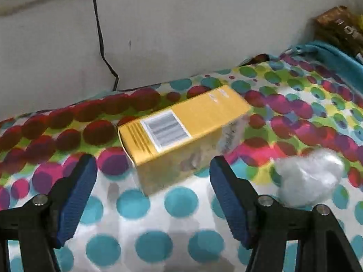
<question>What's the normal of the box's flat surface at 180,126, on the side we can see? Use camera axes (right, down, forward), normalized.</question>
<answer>(0.07, -0.56, -0.82)</answer>
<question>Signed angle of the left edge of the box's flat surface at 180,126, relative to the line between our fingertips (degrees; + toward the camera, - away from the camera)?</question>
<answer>-3</answer>
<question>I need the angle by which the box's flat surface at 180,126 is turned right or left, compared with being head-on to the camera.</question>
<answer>5 degrees right.</answer>
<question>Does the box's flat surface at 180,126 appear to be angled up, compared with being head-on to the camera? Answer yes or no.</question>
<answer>Yes.</answer>
